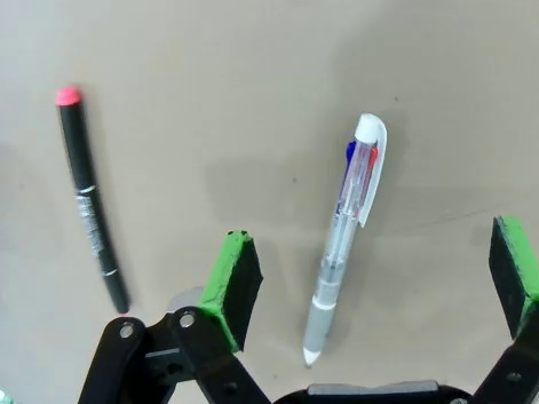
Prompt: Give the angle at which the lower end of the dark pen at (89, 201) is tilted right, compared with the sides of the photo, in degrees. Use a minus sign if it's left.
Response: 14

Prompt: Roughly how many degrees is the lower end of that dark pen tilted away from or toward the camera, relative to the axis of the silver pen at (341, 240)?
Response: toward the camera by 7 deg

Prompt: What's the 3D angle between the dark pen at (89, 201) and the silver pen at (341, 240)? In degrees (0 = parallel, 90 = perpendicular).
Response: 10 deg

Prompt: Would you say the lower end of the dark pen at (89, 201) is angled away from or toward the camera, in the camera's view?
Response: away from the camera

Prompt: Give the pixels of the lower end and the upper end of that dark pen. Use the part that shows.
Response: (124, 313) and (68, 87)

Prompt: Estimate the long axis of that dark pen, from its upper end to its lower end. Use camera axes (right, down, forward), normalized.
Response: x=0.02, y=0.85, z=0.52

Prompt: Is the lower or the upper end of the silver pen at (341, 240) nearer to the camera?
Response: the upper end

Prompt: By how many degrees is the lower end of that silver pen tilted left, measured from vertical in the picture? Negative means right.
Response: 16

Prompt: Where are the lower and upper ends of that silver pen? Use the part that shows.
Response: (305, 365) and (378, 116)

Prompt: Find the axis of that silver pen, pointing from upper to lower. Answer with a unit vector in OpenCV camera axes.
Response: x=-0.14, y=0.82, z=0.56

